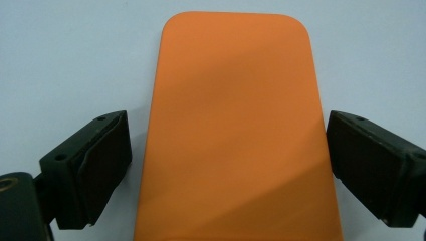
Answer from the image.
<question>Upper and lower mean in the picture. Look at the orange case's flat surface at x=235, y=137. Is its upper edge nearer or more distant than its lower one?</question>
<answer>More distant</answer>
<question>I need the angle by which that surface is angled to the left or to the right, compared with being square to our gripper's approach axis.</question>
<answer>To the right by 1 degree</answer>
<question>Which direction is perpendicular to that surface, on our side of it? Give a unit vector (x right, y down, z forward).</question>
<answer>(0.01, -0.34, -0.94)</answer>
